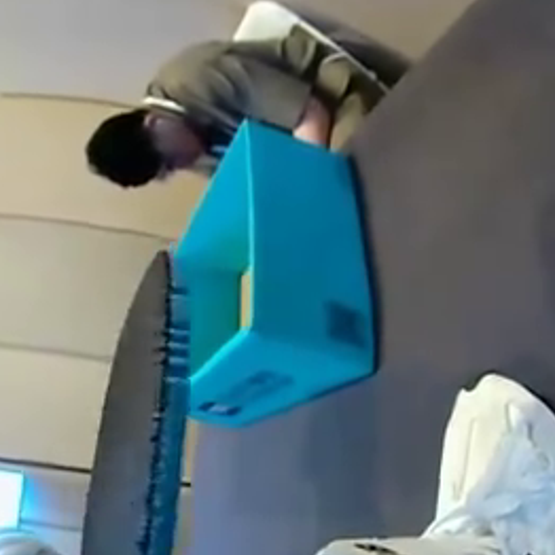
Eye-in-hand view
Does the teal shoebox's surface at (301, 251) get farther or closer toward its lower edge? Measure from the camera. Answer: closer
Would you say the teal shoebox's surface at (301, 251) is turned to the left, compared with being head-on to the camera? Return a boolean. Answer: false
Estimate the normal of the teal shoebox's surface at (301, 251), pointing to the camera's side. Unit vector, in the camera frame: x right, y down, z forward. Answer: (0.47, -0.46, -0.76)
